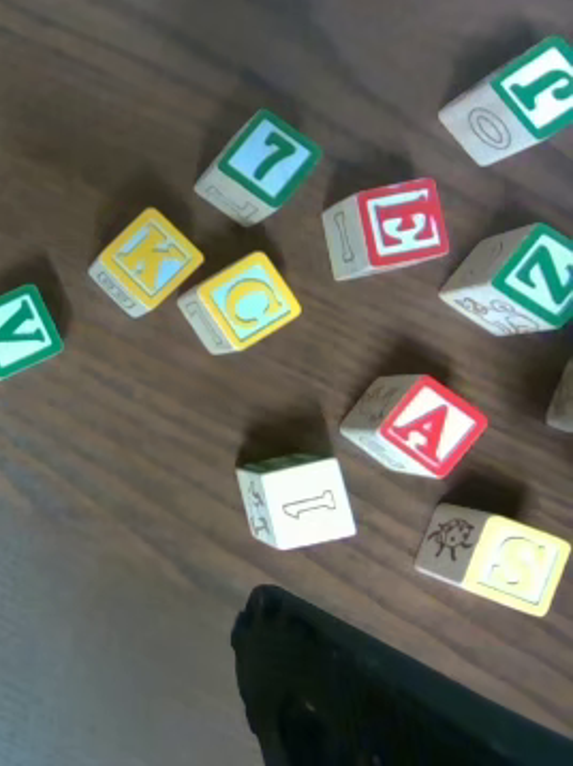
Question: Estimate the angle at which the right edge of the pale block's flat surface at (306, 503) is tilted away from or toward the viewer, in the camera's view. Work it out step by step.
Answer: Normal (right, down, forward): x=0.37, y=-0.01, z=-0.93
Result: 23 degrees away from the viewer

